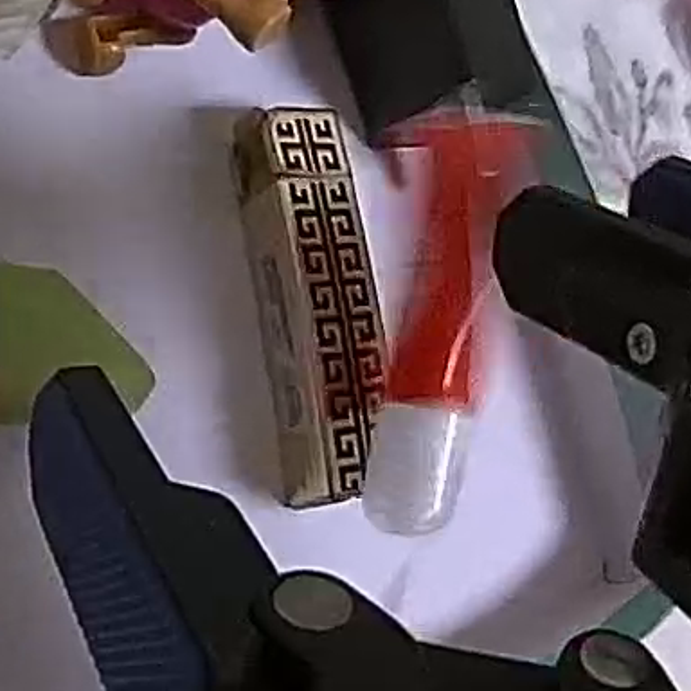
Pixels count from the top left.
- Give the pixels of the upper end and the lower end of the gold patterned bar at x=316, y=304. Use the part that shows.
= x=288, y=104 and x=331, y=506
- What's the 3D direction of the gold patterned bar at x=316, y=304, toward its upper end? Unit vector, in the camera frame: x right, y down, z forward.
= x=-0.13, y=-0.98, z=0.17
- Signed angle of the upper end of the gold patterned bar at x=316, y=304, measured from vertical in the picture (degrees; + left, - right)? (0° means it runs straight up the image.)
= 6
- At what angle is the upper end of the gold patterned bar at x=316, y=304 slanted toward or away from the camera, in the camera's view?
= away by 12°
